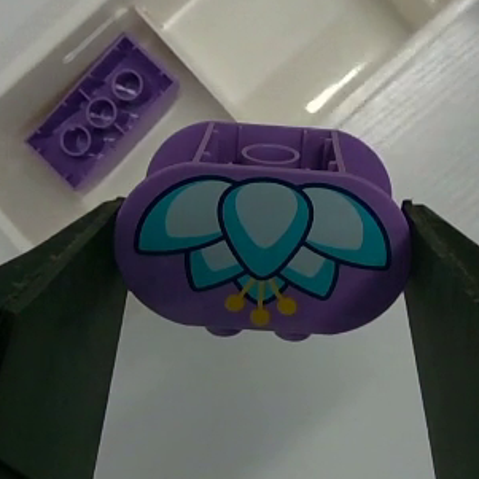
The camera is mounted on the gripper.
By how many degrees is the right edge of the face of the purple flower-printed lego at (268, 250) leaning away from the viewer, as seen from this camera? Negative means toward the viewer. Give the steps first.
Normal (right, down, forward): (-0.08, 0.44, -0.90)
Result: -3

